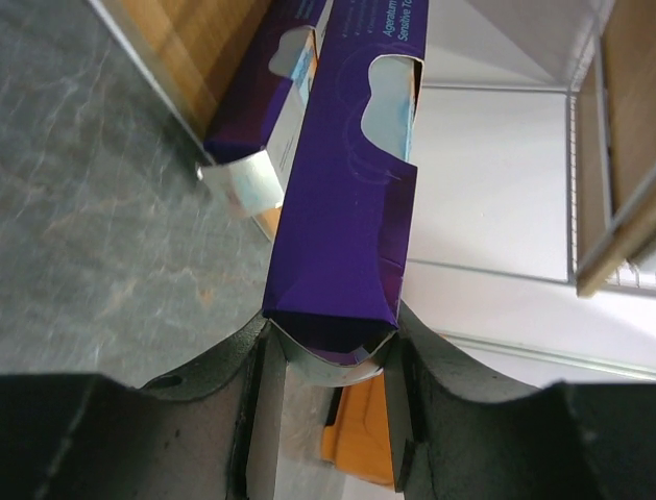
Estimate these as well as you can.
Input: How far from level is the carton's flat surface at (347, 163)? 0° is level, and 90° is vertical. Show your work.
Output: Normal (right, down, forward): [-0.06, -0.42, -0.91]
Up: [0.95, 0.14, -0.28]
Result: 82°
